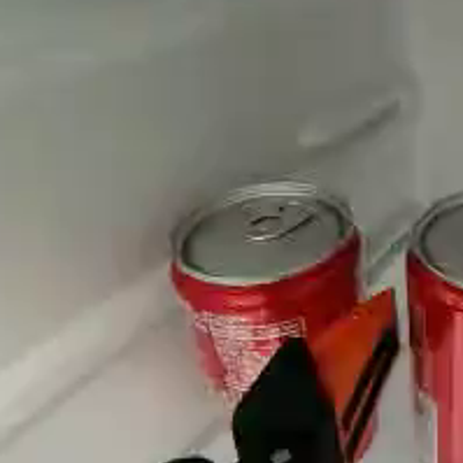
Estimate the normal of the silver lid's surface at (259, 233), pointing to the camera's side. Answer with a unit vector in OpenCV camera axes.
(-0.22, -0.79, -0.58)
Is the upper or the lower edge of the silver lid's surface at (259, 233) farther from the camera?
the upper edge
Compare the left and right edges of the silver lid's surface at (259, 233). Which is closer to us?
the right edge
